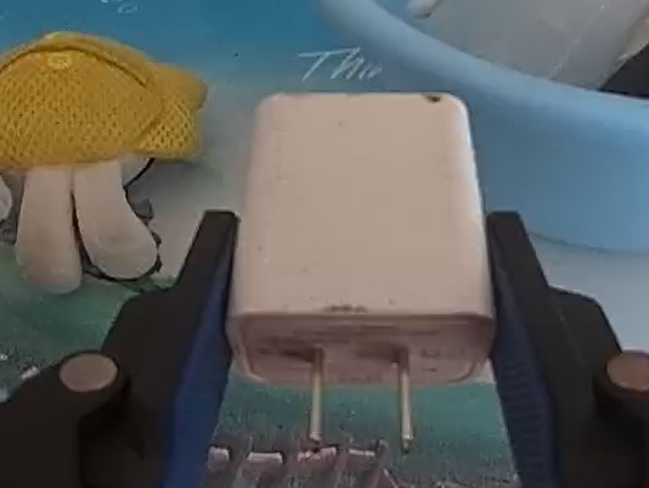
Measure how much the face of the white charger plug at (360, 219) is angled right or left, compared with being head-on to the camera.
left by 3°

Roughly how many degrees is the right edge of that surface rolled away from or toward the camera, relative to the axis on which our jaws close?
toward the camera by 3°

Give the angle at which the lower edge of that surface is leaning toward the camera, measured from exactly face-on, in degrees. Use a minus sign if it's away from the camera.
34

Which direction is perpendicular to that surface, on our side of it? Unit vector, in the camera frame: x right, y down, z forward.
x=-0.08, y=-0.52, z=-0.85

